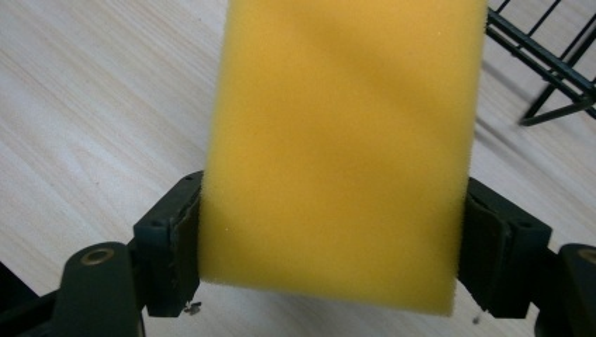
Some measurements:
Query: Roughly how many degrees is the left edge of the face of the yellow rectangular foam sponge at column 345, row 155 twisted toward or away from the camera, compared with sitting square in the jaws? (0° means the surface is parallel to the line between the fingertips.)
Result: away from the camera by 3°
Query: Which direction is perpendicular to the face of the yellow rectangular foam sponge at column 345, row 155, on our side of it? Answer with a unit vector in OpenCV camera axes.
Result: x=-0.04, y=0.01, z=-1.00
